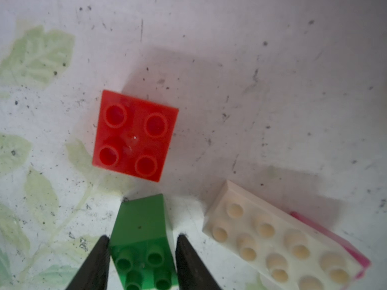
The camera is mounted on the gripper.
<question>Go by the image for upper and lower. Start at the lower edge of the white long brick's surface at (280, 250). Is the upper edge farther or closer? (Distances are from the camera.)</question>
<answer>closer</answer>
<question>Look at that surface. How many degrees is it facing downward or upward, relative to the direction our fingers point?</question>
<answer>21 degrees upward</answer>
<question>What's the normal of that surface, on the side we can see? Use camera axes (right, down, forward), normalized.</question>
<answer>x=-0.09, y=0.08, z=-0.99</answer>
